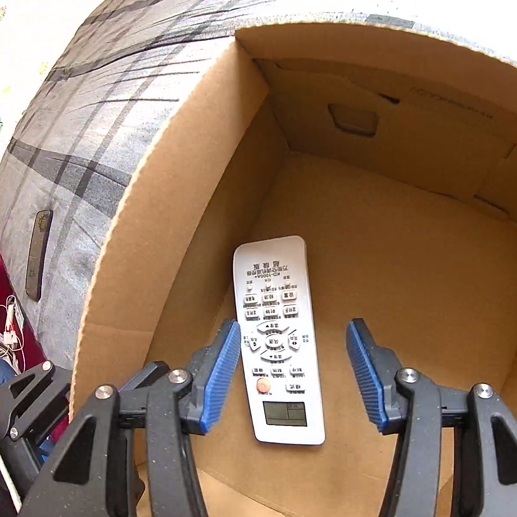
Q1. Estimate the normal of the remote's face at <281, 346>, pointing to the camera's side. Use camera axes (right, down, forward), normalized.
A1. (-0.40, -0.11, -0.91)

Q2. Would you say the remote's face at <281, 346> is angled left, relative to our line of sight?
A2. Yes.

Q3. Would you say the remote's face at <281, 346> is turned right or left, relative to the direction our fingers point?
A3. Left.

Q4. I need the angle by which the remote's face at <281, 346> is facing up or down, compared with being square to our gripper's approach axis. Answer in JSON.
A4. {"direction": "up", "degrees": 22}

